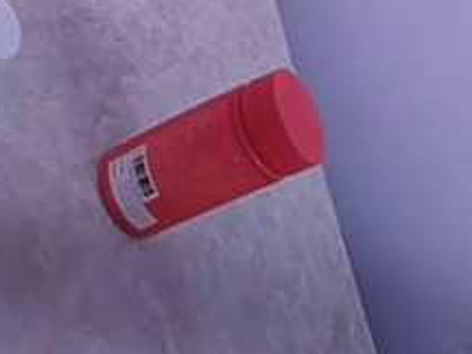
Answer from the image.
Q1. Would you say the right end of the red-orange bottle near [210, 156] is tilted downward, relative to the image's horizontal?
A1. Nope

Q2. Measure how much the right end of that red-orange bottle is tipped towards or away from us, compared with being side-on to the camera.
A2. 25° towards

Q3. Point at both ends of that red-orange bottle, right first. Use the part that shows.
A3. [316, 110] and [106, 206]

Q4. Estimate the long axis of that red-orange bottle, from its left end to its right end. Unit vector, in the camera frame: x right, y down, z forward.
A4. [0.84, -0.36, -0.40]

